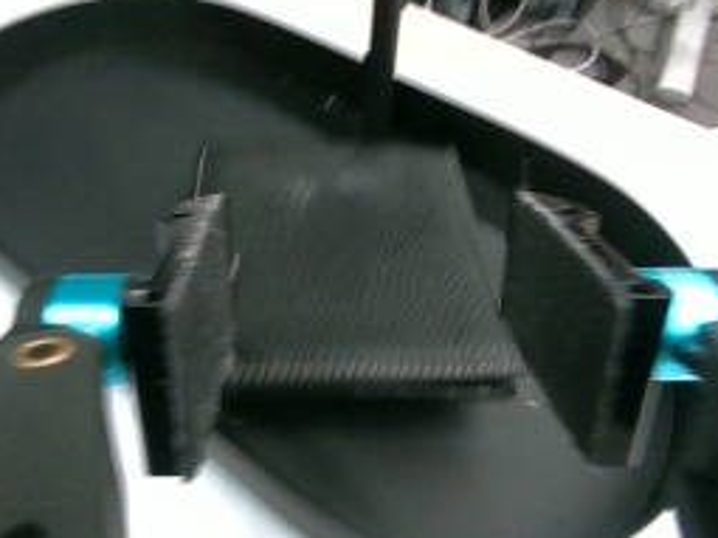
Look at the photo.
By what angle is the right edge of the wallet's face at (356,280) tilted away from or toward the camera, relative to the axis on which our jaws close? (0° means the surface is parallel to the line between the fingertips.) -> 1° toward.
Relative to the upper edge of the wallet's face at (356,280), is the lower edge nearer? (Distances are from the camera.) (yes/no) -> Yes.
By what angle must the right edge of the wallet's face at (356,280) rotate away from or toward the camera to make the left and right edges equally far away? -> Turn it 2° toward the camera.
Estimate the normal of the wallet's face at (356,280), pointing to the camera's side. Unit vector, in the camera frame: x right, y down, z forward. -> (0.04, -0.58, -0.81)
